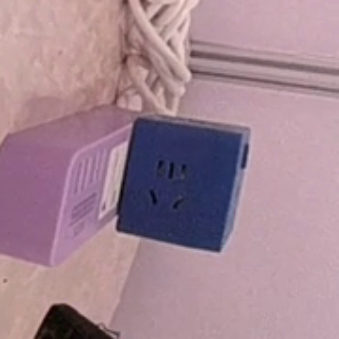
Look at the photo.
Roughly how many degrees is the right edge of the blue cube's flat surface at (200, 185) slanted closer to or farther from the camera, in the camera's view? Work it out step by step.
Normal (right, down, forward): x=-0.18, y=0.10, z=-0.98
Result: 8° closer
